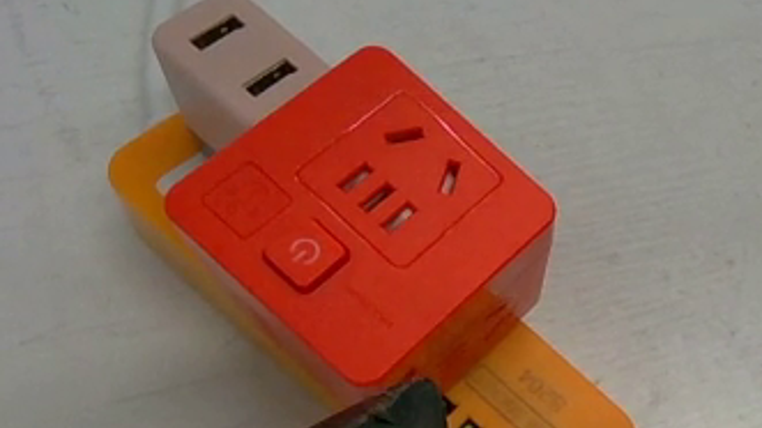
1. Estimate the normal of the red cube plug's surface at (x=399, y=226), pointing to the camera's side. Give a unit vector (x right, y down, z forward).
x=-0.07, y=-0.40, z=-0.91
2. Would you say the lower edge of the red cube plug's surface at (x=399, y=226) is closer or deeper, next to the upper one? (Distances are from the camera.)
closer
